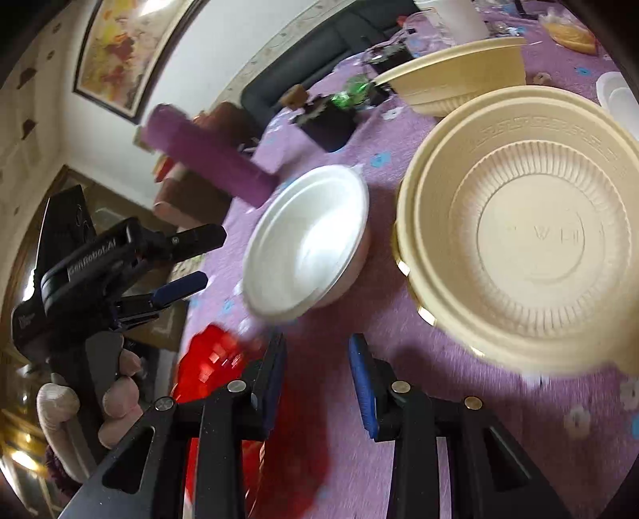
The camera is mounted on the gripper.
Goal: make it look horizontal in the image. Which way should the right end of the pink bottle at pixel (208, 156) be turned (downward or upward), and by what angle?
Turn it 34 deg up.
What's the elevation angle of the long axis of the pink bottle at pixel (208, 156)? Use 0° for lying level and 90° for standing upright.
88 deg.
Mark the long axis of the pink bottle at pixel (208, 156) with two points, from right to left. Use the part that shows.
(268, 198) and (148, 117)
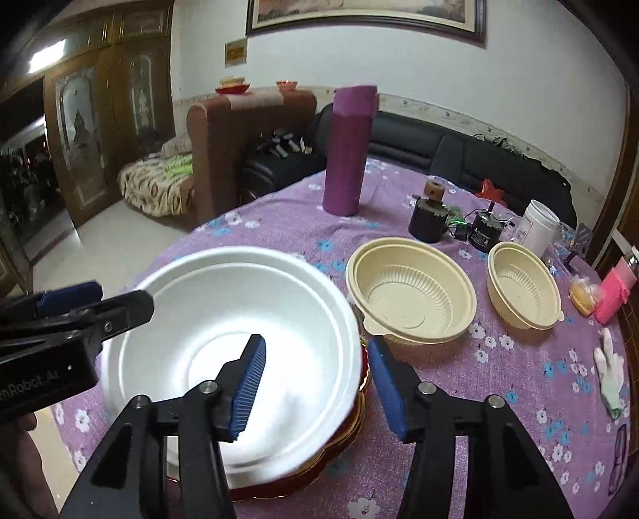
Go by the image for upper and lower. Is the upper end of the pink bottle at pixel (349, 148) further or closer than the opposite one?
Closer.
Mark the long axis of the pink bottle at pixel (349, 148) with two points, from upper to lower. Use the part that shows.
(358, 83) and (339, 215)
